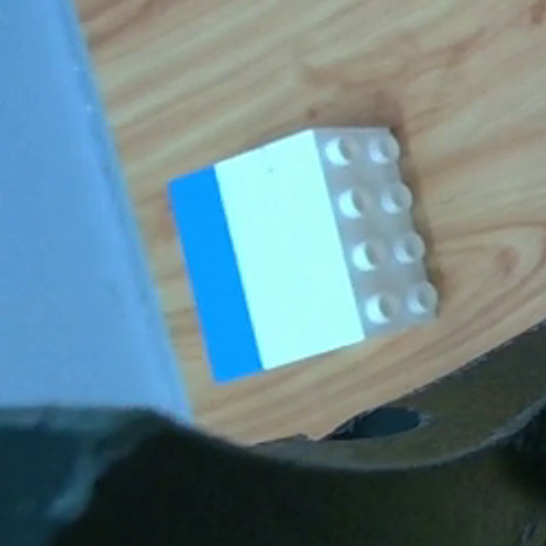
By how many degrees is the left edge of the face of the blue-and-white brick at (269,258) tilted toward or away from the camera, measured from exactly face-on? 46° away from the camera
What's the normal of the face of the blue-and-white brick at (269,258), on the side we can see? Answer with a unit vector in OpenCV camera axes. [-0.71, 0.11, -0.69]
